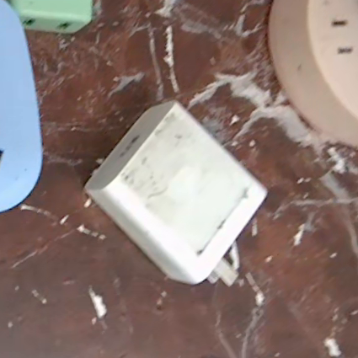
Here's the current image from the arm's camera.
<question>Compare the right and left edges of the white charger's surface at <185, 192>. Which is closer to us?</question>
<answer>the left edge</answer>
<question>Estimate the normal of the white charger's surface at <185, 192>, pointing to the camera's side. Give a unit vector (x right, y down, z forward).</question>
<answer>[0.48, -0.05, -0.88]</answer>
